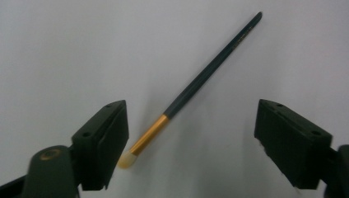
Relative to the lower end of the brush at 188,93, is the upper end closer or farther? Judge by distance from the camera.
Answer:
farther
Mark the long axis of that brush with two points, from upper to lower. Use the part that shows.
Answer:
262,13 and 119,167
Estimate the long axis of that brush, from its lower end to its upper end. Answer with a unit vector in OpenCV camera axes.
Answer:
[0.68, -0.73, 0.07]
